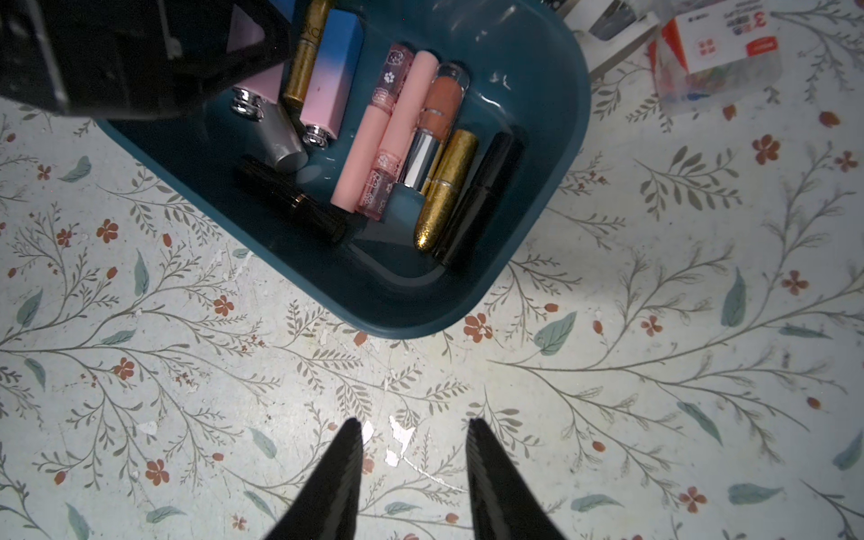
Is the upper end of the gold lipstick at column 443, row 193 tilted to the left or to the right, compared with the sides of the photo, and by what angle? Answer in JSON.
{"direction": "right", "degrees": 23}

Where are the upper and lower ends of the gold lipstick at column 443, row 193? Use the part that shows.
column 469, row 131 and column 419, row 250

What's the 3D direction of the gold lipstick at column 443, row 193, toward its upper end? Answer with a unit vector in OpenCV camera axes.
(0.41, -0.91, -0.01)

